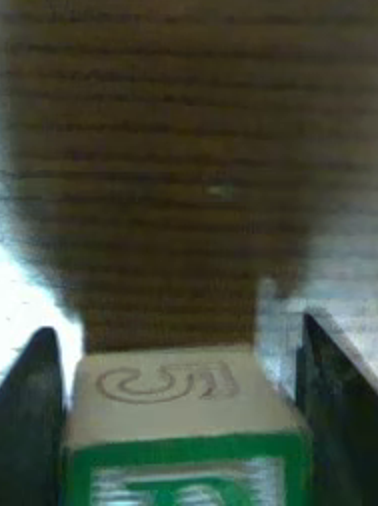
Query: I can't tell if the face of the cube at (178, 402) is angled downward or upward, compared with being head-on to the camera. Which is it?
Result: Up
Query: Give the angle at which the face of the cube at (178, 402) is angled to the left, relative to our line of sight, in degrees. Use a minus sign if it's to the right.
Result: 2
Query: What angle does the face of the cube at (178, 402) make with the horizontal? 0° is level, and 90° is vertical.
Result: 76 deg
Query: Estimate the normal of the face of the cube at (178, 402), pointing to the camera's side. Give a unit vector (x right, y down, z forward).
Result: [-0.01, -0.97, -0.25]
